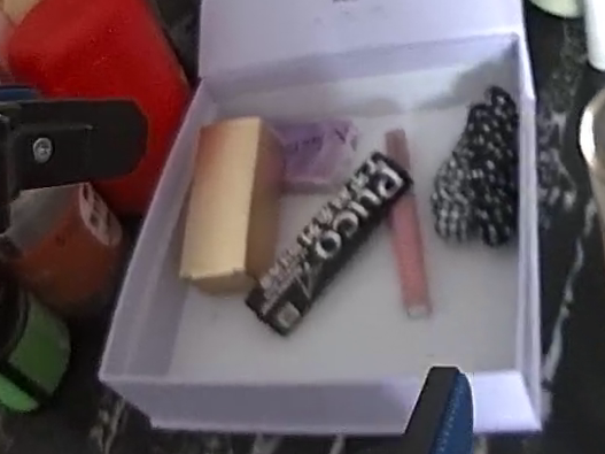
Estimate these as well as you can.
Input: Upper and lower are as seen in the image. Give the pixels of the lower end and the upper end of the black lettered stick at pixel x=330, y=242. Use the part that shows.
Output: x=263, y=323 and x=398, y=162
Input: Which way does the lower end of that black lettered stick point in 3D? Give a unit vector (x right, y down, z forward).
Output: [-0.65, 0.75, -0.09]
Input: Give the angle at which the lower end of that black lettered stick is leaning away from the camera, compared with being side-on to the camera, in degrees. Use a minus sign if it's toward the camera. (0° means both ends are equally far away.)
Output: -6
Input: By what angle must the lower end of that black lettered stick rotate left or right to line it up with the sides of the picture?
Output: turn it right by 40°
